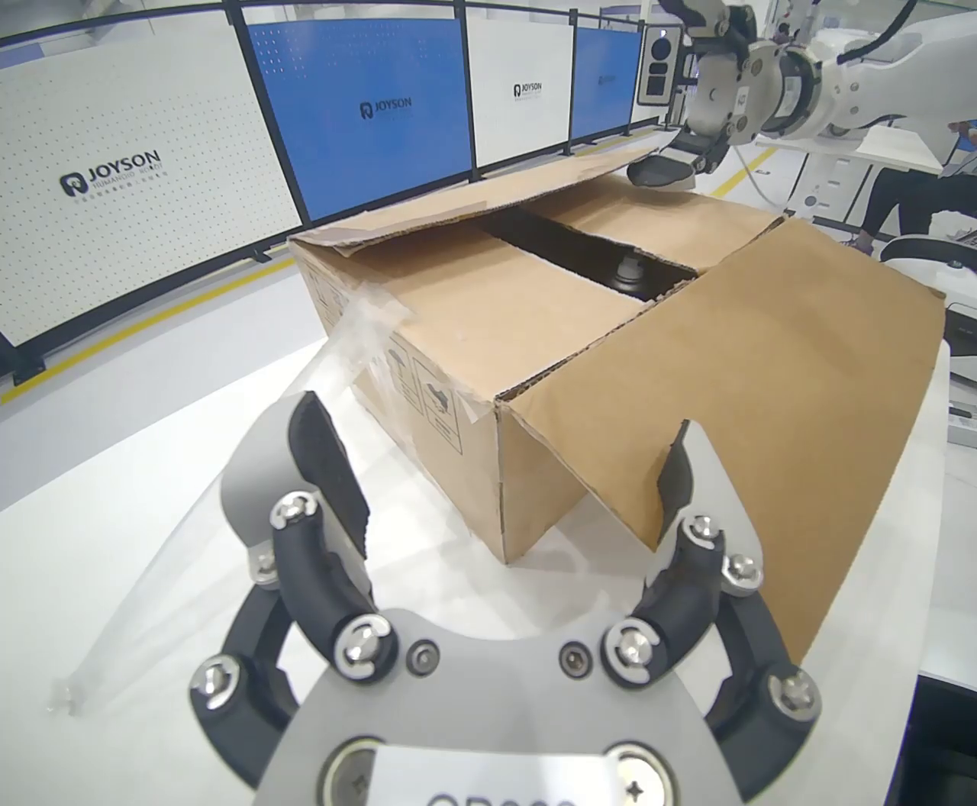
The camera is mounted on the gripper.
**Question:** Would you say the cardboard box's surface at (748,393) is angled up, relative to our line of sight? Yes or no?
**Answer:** Yes.

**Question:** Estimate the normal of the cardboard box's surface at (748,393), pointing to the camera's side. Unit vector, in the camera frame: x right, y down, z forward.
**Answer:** (0.07, -0.55, -0.83)

